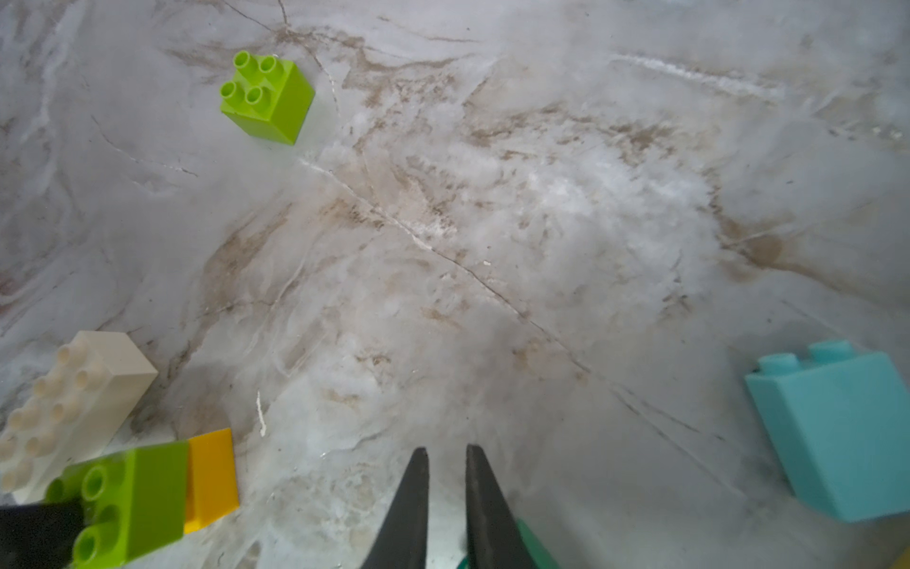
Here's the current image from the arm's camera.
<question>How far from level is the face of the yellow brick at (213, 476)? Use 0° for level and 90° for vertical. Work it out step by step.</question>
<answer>Normal (right, down, forward): x=0.93, y=-0.34, z=-0.15
Up: x=-0.16, y=-0.20, z=-0.97
Result: 86 degrees</answer>
